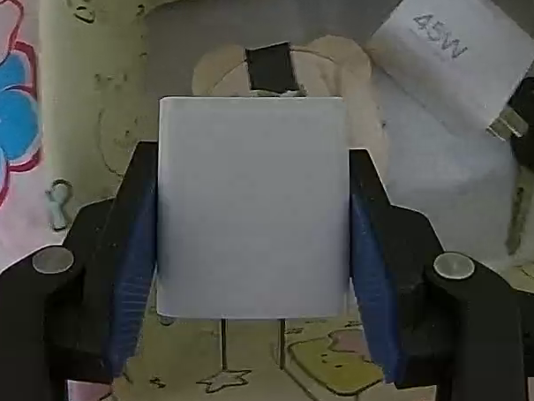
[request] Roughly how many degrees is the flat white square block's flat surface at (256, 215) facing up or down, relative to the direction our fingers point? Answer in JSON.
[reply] {"direction": "up", "degrees": 32}
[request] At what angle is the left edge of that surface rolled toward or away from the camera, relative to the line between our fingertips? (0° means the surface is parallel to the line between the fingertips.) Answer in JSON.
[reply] {"direction": "toward", "degrees": 1}
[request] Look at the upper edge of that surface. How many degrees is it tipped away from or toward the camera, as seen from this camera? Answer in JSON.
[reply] {"direction": "toward", "degrees": 4}
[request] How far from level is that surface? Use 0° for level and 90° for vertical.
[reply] 5 deg
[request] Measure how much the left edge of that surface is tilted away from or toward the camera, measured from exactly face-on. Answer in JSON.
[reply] {"direction": "toward", "degrees": 3}
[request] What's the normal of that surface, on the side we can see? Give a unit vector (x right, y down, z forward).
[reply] [0.07, 0.05, -1.00]
